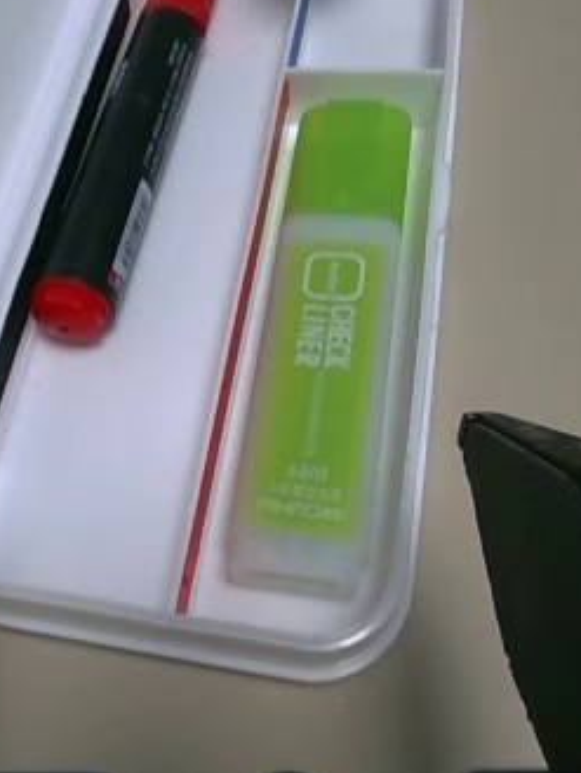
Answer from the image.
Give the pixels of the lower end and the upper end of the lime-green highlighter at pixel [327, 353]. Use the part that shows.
[296, 594] and [359, 100]
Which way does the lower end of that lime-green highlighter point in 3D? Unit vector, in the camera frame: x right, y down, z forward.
[-0.12, 0.85, -0.51]
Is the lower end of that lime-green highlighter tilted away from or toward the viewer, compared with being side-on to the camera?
toward
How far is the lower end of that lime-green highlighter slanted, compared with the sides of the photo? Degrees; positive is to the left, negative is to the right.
7
